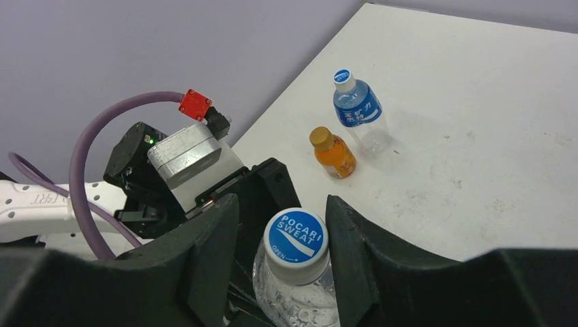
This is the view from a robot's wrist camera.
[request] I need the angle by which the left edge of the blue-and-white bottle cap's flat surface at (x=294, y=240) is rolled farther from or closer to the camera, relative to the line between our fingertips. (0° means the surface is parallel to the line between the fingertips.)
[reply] 7 degrees farther from the camera
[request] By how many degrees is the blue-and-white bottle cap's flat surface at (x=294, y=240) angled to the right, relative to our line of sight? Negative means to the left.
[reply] -6
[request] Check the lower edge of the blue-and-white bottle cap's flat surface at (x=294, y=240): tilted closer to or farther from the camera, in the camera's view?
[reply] Closer to the camera
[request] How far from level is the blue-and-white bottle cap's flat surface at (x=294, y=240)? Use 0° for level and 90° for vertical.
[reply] 22 degrees
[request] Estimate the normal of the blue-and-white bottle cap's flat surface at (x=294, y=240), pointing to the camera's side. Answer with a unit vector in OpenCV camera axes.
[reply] (-0.12, -0.51, -0.85)
